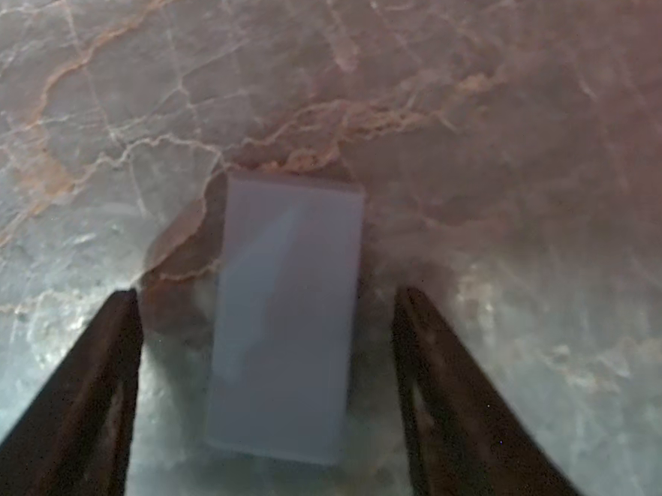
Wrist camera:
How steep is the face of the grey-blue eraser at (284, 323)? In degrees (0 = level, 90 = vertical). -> 2 deg.
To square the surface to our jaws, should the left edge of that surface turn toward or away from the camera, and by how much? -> Turn it toward the camera by 3 deg.
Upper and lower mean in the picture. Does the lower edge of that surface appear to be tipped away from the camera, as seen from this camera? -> Yep.
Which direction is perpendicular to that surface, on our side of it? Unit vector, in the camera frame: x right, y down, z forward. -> (0.06, 0.33, -0.94)
